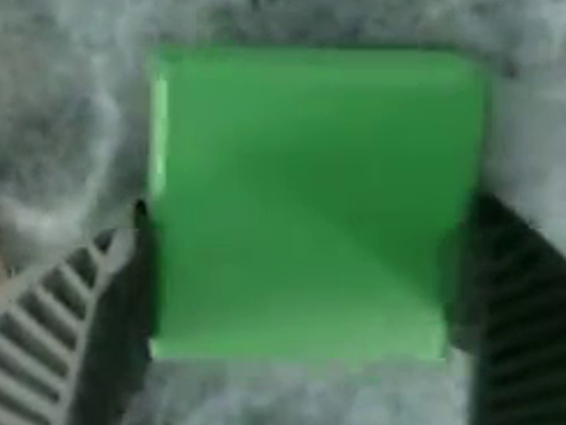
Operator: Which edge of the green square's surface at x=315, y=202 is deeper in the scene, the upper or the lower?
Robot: the lower edge
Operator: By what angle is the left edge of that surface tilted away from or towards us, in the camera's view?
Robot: towards us by 2°
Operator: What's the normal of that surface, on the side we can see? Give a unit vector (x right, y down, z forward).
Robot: x=0.01, y=0.33, z=-0.94
